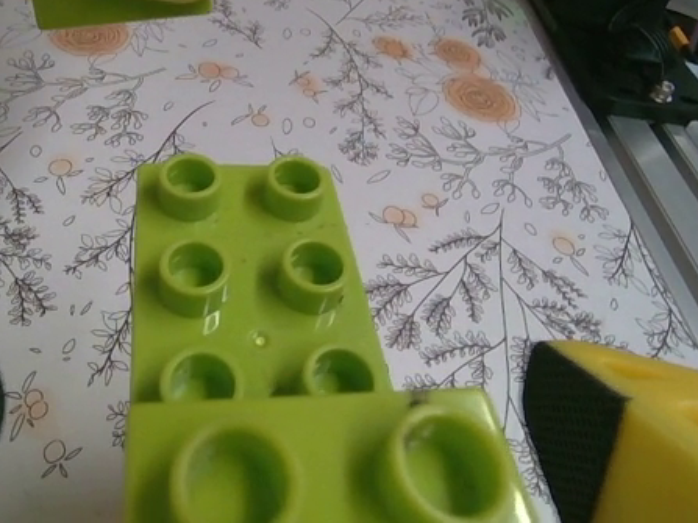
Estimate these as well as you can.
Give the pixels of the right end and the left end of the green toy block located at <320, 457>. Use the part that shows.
<525, 456> and <125, 456>

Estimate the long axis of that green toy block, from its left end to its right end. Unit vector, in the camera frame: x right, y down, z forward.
[0.97, 0.01, 0.23]

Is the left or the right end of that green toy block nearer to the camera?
left

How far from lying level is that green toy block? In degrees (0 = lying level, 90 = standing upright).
4 deg

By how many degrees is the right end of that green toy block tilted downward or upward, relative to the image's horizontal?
0 deg

